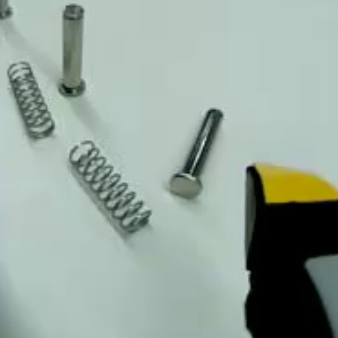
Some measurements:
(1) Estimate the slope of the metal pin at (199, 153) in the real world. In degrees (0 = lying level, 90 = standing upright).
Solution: 1°
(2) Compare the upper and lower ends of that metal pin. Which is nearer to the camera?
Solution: The lower end
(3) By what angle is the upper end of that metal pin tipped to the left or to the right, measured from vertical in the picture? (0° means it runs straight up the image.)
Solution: To the right by 23°
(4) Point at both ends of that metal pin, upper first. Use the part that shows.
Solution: (216, 109) and (180, 196)
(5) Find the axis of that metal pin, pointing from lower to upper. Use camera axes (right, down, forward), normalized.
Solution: x=0.34, y=-0.72, z=0.60
